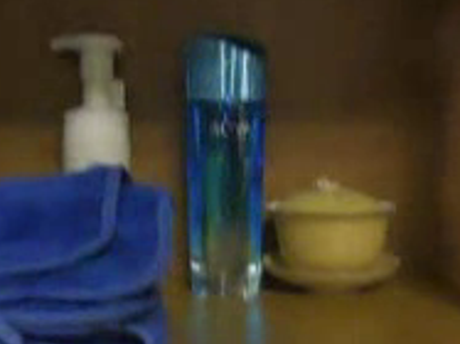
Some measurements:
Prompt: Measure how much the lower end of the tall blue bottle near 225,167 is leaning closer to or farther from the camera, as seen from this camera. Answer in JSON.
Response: {"direction": "farther", "degrees": 7}

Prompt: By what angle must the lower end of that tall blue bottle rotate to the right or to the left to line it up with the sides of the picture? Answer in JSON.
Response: {"turn": "none", "degrees": 0}

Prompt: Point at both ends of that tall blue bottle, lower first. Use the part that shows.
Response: 226,298 and 226,35

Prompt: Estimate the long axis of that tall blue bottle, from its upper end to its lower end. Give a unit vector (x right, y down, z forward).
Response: (0.00, 0.99, 0.12)

